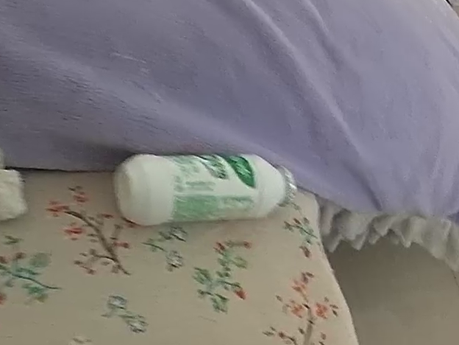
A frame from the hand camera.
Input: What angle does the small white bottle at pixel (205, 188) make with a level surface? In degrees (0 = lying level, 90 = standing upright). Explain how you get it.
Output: Ends: left (114, 189); right (295, 192)
Axis, right to left (right, down, forward): x=-0.85, y=0.01, z=-0.52
Up: x=0.36, y=-0.68, z=-0.65
Result: 1°
